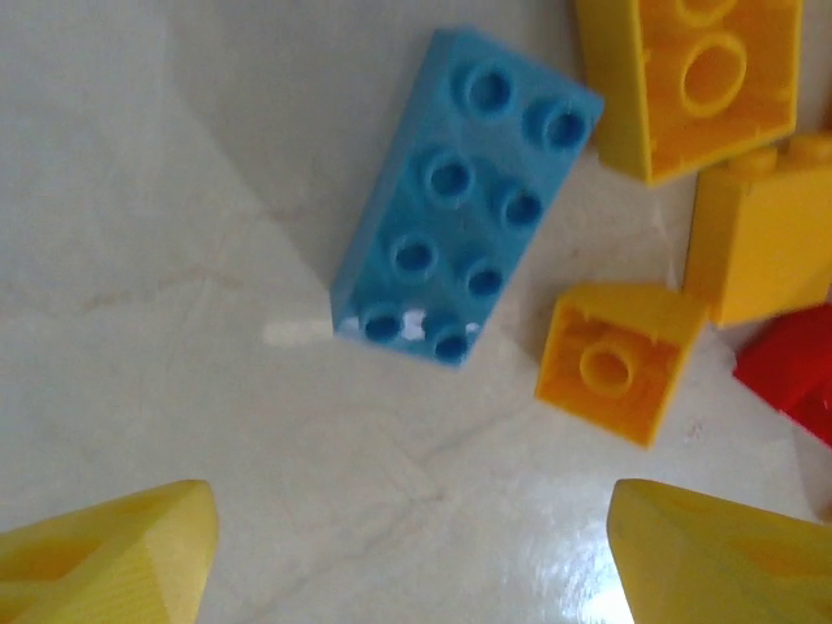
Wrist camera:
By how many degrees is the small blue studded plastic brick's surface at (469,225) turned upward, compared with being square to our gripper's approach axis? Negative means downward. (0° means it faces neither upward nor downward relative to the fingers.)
-1

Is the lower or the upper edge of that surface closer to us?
upper

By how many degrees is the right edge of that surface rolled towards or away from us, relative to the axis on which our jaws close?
away by 8°

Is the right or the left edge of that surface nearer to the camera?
left

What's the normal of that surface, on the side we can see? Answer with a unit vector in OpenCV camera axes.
(0.15, 0.45, -0.88)

